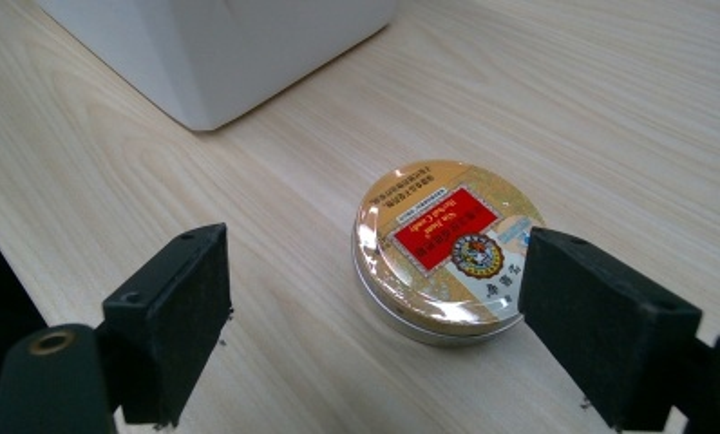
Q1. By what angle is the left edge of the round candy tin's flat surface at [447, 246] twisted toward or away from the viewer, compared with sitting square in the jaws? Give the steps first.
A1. Normal (right, down, forward): [0.04, -0.55, -0.83]
Line between the fingertips: [1.00, 0.01, 0.07]
Result: 1 deg away from the viewer.

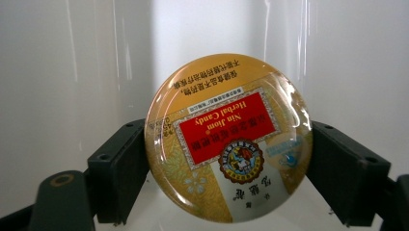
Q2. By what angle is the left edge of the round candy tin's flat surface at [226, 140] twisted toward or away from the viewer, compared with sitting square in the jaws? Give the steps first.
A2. Normal (right, down, forward): [0.05, -0.04, -1.00]
Line between the fingertips: [1.00, 0.01, 0.01]
Result: 2 deg toward the viewer.

